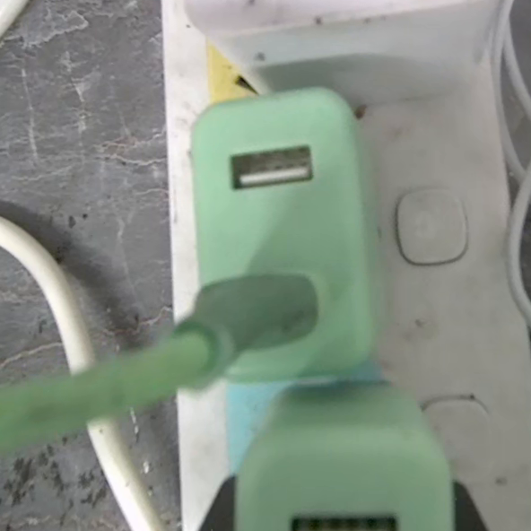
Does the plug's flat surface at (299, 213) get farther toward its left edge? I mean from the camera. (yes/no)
yes
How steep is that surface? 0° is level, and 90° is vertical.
2 degrees
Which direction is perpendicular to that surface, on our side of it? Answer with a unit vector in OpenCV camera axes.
(-0.20, 0.01, -0.98)
